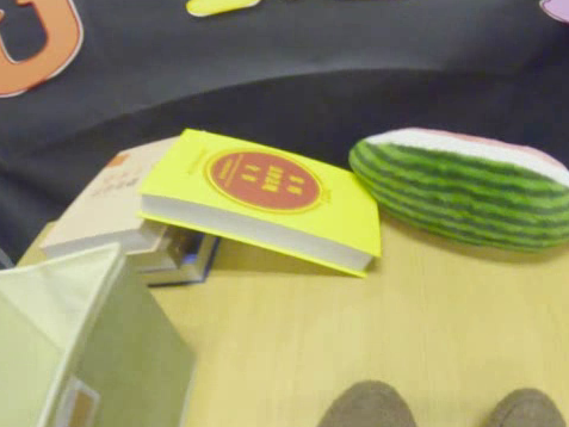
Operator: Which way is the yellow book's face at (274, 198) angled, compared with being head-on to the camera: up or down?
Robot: Up
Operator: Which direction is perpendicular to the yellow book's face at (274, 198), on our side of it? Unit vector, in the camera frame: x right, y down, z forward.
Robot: (0.28, -0.74, -0.61)
